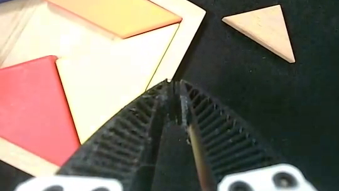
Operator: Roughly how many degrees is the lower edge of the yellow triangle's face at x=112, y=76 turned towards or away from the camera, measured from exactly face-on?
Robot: 1 deg away
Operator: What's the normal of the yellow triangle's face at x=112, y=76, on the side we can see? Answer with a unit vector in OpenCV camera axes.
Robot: [-0.03, 0.09, -1.00]
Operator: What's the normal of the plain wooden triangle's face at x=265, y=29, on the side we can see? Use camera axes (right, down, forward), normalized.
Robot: [-0.03, 0.14, -0.99]
